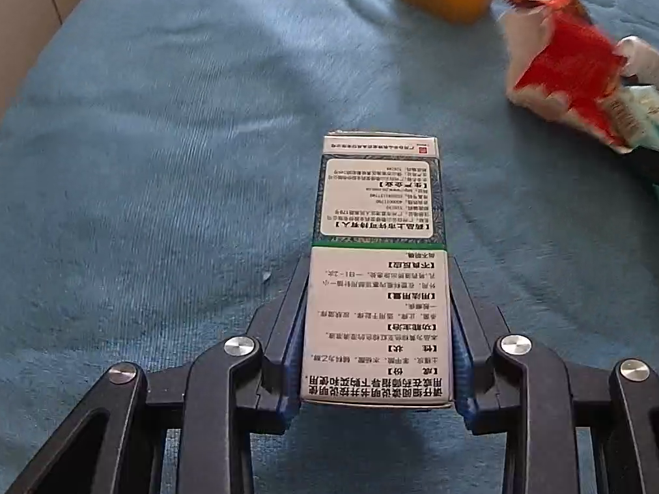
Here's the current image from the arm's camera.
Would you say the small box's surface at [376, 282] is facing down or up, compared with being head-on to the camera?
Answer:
up
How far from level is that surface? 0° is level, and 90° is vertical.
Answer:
8 deg
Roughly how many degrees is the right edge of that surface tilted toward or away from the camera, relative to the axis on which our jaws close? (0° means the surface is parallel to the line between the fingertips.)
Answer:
away by 2 deg
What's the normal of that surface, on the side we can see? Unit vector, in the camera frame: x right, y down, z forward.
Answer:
x=-0.06, y=-0.39, z=-0.92
